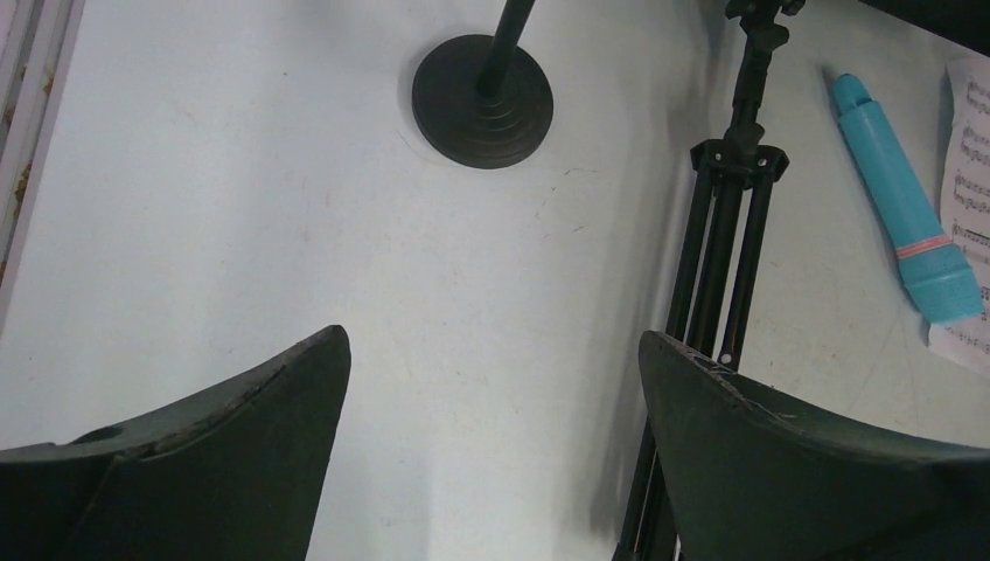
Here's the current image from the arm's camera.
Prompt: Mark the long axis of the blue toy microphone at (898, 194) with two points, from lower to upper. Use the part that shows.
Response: (958, 321) and (842, 75)

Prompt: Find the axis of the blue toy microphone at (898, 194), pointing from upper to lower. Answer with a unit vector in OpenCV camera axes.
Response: x=0.23, y=0.94, z=-0.24

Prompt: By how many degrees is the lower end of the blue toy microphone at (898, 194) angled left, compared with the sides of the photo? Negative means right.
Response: -25

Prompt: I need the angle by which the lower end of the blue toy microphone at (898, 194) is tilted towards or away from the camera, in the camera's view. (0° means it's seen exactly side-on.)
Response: 10° towards

